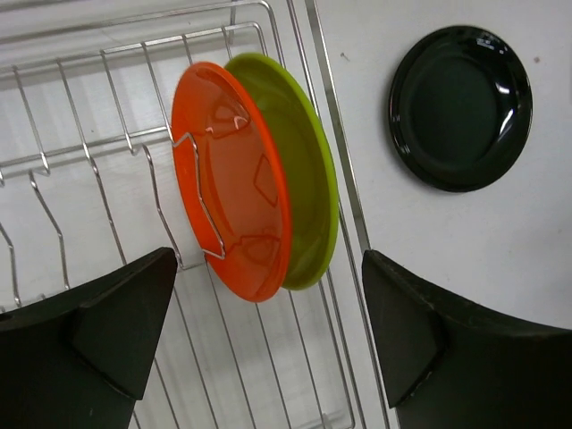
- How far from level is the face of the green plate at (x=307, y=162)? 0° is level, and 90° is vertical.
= 69 degrees
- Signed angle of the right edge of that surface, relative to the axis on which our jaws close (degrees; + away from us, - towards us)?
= -55
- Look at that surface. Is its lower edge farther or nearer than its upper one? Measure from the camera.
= farther
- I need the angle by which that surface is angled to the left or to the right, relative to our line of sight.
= 52 degrees left
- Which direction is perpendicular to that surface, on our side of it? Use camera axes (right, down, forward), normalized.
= (-0.82, 0.24, -0.53)
